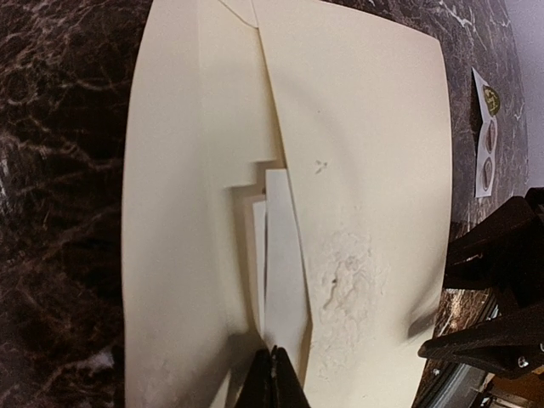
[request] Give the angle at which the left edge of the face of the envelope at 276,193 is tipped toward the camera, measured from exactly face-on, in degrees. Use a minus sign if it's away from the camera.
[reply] 33
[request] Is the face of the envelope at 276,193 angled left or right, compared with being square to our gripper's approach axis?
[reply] right
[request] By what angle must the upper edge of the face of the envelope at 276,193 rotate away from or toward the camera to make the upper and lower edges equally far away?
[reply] turn it away from the camera by 4 degrees
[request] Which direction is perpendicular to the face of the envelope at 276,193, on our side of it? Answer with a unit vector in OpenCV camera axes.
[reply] (0.53, 0.09, -0.84)
